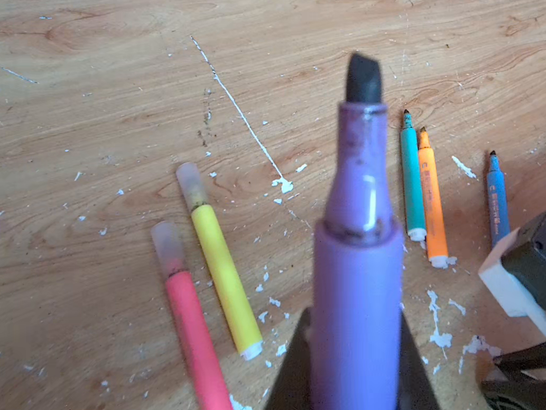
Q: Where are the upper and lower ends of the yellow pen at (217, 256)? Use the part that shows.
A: (184, 163) and (253, 358)
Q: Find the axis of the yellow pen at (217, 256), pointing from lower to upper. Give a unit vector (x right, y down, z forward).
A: x=-0.42, y=-0.85, z=0.30
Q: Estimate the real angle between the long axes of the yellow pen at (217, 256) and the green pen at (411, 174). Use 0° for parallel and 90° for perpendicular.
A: 33°
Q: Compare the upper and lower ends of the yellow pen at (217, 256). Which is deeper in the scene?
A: the upper end
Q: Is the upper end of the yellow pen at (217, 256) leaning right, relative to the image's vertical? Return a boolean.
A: false
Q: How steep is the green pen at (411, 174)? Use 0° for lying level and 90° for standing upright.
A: 1°
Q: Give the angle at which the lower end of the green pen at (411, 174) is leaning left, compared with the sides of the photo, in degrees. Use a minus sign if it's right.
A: -5
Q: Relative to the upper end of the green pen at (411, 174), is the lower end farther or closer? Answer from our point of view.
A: closer
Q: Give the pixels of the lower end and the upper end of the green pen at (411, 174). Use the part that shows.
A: (417, 241) and (406, 110)
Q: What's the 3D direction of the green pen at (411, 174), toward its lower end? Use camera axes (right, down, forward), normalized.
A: x=-0.13, y=0.91, z=-0.40
